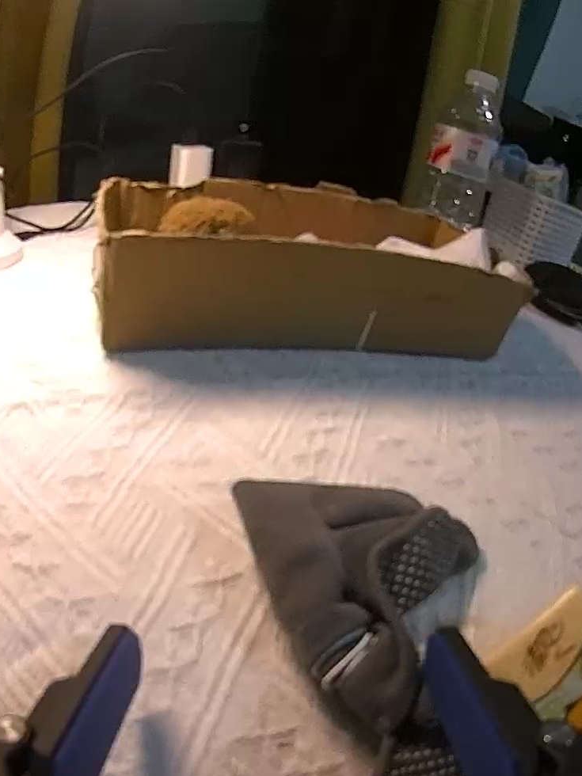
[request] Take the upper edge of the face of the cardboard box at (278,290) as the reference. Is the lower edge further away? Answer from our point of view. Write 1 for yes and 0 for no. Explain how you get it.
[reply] Normal (right, down, forward): [0.25, 0.70, -0.66]
Result: 1
